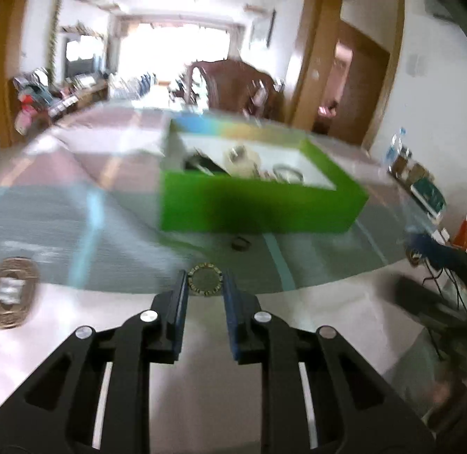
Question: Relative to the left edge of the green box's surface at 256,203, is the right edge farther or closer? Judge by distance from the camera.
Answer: Farther.

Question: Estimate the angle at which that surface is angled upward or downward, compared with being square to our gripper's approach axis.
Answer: Downward by 29°.

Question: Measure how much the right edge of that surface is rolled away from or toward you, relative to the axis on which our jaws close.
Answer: Away from me by 7°.

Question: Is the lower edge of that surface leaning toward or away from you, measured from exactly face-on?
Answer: Away from me.

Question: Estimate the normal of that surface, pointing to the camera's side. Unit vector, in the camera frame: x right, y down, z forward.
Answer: [0.22, 0.72, -0.66]

